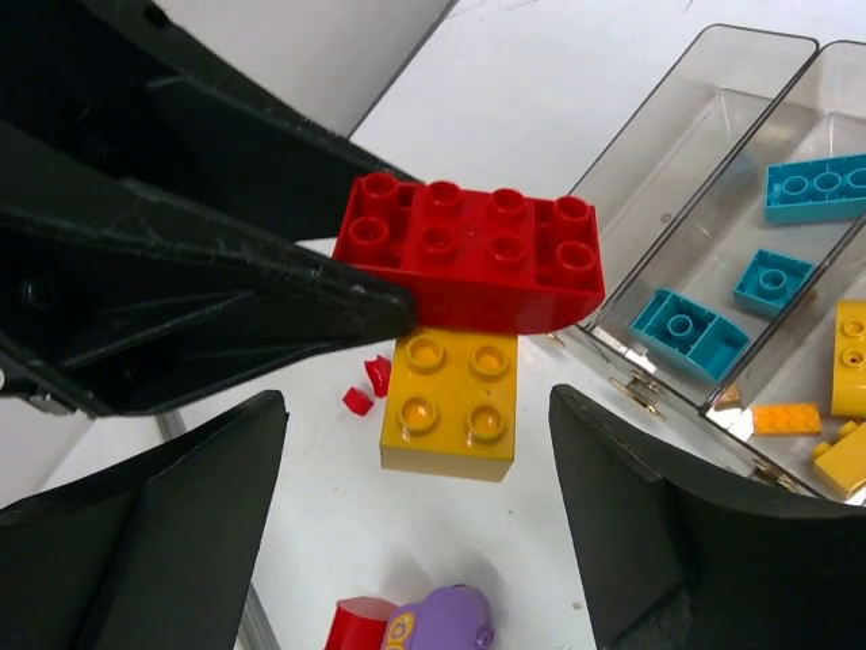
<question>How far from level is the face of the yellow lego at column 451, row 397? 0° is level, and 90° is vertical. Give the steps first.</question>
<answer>Normal (right, down, forward): x=0.04, y=-0.43, z=-0.90
Up: x=-0.54, y=-0.38, z=-0.75
Result: 35 degrees</answer>
